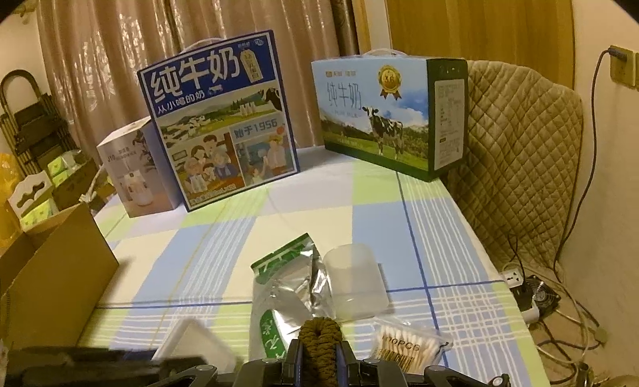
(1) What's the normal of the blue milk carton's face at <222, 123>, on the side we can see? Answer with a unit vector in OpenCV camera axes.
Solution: x=0.37, y=0.38, z=-0.85
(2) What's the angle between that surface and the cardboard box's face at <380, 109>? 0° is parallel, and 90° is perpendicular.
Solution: 74 degrees
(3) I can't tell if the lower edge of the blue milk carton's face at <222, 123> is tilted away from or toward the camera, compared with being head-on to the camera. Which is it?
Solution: Away
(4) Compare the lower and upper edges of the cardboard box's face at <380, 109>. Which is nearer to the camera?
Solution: The upper edge
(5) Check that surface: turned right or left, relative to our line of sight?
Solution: Left
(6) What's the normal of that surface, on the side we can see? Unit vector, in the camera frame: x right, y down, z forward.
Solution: x=-0.78, y=0.38, z=-0.49
